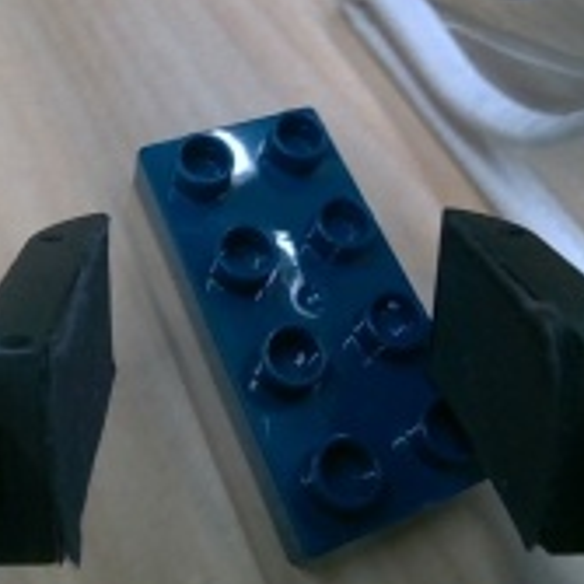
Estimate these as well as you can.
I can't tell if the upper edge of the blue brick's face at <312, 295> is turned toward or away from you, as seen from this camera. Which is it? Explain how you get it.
Normal (right, down, forward): (0.24, -0.35, -0.91)
Result: away

